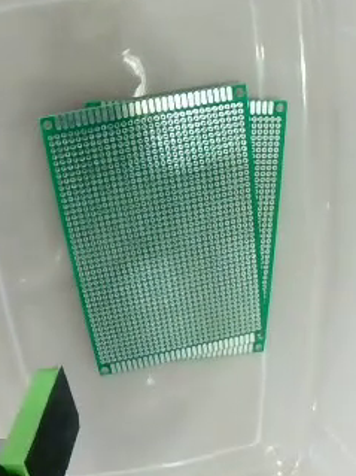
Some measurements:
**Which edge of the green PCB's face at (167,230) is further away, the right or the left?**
right

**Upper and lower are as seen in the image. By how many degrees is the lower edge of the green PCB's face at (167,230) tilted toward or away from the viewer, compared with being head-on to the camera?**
23° away

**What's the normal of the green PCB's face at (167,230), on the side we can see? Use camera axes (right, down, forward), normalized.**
x=0.19, y=0.39, z=-0.90

